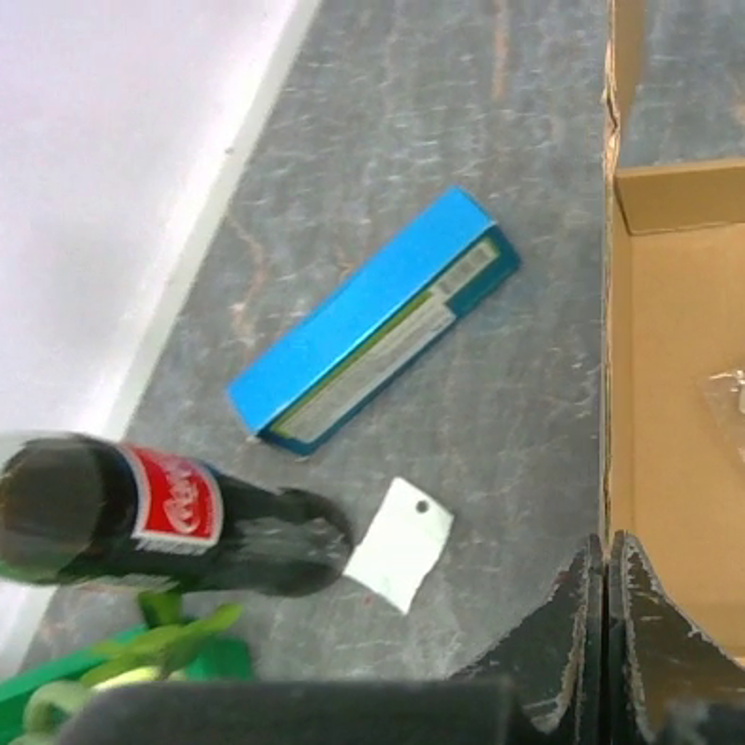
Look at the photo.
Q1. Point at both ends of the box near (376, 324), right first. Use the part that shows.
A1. (493, 220) and (255, 434)

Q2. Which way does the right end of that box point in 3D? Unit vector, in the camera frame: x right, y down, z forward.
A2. (0.72, -0.68, -0.13)

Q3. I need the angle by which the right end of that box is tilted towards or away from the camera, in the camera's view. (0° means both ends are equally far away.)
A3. Towards by 5 deg

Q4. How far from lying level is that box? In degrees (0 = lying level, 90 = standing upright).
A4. 1 deg

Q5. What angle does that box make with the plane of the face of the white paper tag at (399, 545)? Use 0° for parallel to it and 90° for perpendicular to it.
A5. 5 deg

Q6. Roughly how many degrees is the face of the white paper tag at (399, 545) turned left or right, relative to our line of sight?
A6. Left by 29 deg

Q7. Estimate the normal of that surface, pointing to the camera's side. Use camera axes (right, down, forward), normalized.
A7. (-0.51, -0.24, -0.83)

